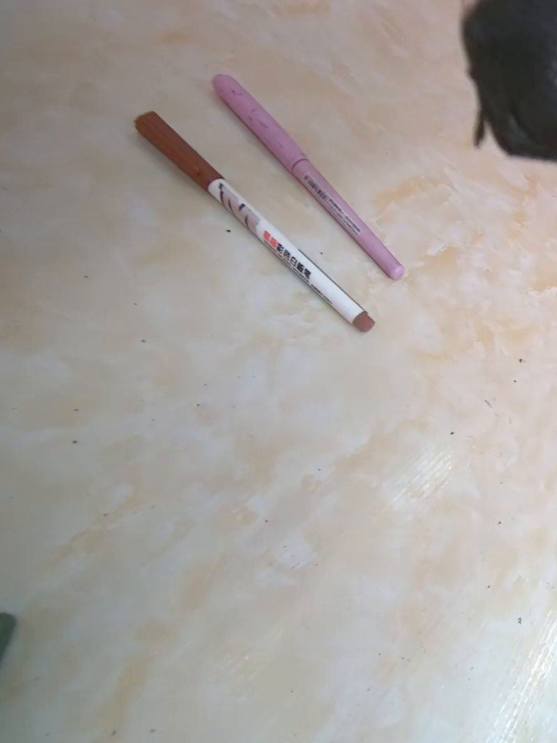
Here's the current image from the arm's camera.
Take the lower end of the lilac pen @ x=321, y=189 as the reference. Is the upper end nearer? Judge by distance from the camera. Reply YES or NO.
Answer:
NO
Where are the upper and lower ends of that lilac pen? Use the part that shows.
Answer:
x=217, y=75 and x=401, y=277
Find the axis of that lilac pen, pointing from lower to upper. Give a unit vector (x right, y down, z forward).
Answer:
[-0.63, -0.73, 0.27]
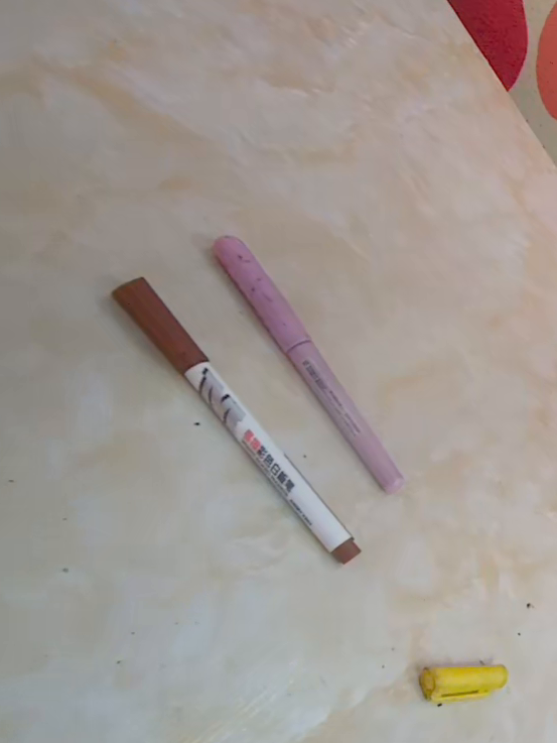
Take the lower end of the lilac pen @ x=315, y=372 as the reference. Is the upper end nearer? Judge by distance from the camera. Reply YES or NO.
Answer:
NO
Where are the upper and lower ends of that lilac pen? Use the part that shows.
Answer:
x=221, y=237 and x=398, y=489
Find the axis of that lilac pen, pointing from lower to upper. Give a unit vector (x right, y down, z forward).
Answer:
[-0.50, -0.83, 0.26]
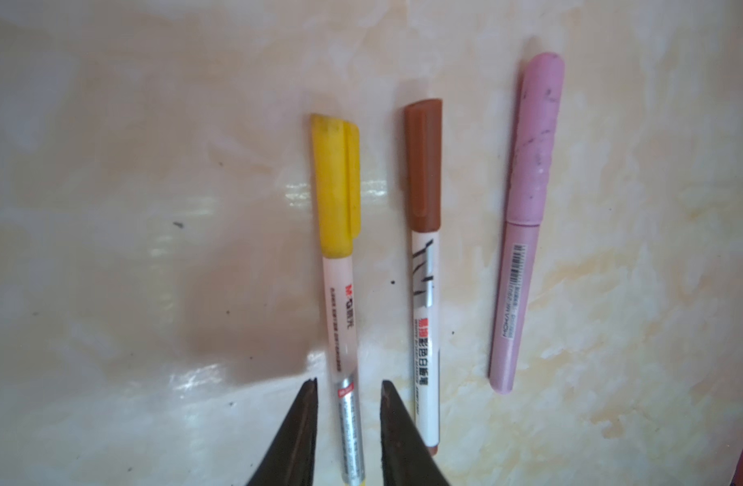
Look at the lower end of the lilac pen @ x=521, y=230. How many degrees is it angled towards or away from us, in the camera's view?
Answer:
Away by 16°
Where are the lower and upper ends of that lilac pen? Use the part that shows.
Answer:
x=498, y=392 and x=546, y=52
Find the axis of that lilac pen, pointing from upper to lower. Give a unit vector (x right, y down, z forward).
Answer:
[0.00, 0.96, 0.29]
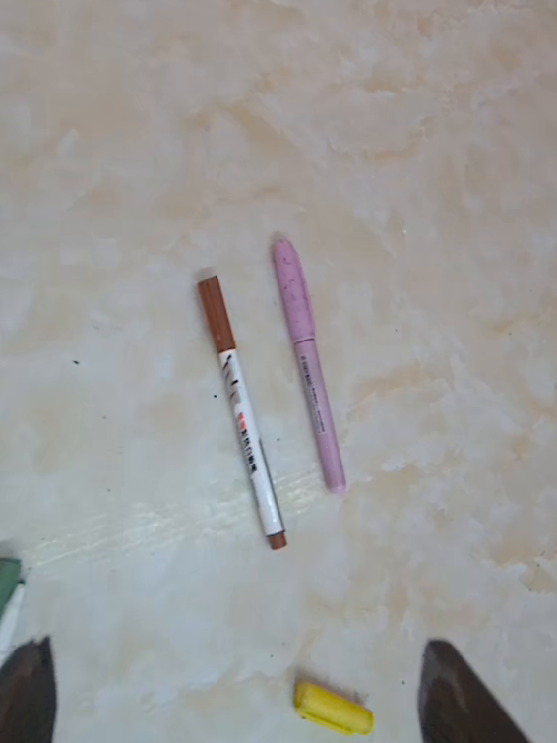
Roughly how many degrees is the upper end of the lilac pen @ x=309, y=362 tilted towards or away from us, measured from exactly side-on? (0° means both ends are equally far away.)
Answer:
Away by 6°
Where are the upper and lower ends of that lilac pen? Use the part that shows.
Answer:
x=281, y=236 and x=339, y=493
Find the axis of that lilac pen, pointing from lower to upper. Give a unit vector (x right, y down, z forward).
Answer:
[-0.22, -0.97, 0.10]
